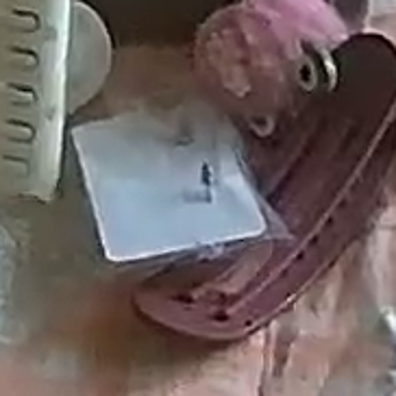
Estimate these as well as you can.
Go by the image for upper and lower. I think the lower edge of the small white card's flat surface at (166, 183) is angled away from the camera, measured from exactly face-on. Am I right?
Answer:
No
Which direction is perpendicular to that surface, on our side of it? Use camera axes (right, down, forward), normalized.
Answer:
(-0.06, -0.79, -0.61)
